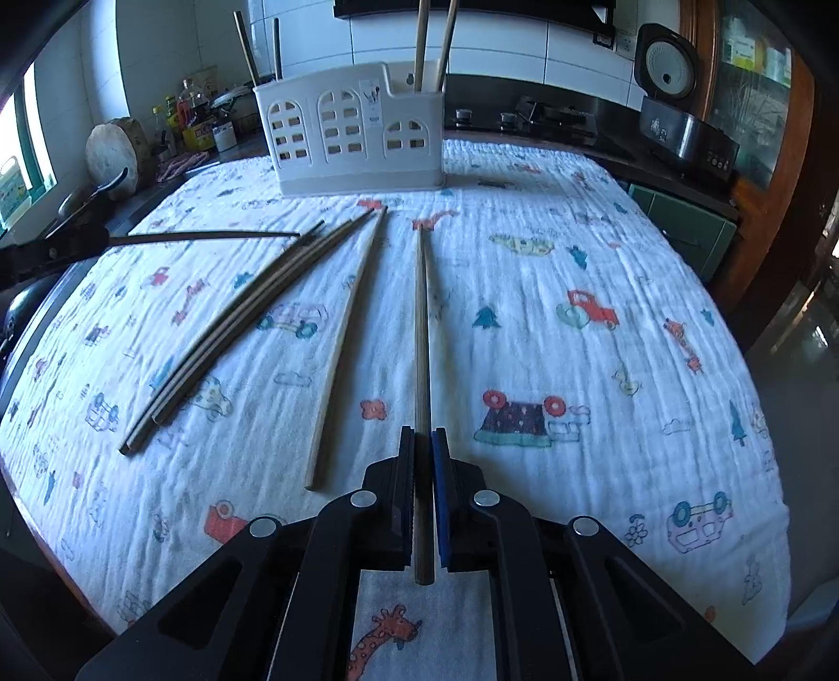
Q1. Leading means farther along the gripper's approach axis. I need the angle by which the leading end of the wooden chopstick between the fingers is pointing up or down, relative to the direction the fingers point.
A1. 35 deg up

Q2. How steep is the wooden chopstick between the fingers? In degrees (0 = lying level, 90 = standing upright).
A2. 2 deg

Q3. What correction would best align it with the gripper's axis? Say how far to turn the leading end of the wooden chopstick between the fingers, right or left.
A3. 0 deg

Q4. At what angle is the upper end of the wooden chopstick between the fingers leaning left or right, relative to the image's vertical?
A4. 1 deg left

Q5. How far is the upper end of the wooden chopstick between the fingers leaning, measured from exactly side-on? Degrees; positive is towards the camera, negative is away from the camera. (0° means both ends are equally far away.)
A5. -44

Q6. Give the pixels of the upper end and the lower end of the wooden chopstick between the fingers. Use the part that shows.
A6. x=419, y=229 and x=425, y=585

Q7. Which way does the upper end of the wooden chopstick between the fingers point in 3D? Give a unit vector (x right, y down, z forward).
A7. [-0.01, -0.73, 0.69]

